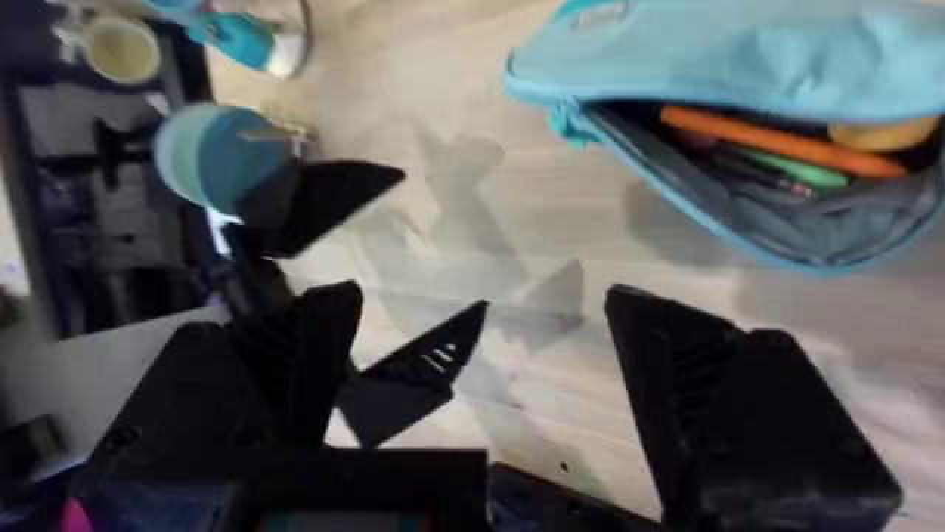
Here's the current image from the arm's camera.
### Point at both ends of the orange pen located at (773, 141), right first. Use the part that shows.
(905, 175) and (661, 112)

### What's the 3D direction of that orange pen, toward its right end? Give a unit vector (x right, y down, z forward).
[0.83, 0.37, -0.41]

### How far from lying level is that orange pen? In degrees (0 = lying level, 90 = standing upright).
10°.

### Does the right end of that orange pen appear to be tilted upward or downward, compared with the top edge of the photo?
Down.

